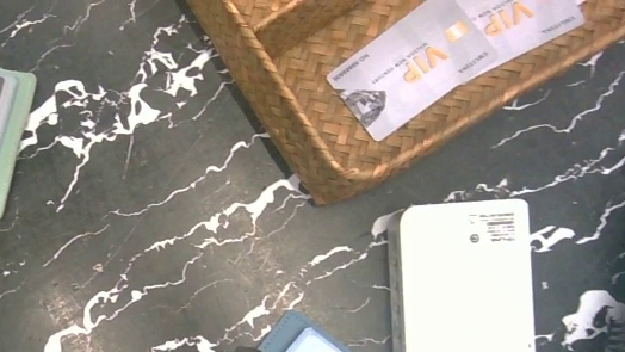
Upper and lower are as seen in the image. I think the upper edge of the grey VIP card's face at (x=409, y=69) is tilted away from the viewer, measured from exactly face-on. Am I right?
yes
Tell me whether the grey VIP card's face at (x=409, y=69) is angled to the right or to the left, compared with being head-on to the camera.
to the right
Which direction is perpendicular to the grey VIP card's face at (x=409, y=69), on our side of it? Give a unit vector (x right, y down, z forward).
(0.18, -0.19, -0.97)
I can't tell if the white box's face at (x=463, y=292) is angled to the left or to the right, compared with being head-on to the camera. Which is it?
to the right
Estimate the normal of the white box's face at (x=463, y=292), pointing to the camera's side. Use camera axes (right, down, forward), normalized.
(0.18, -0.20, -0.96)
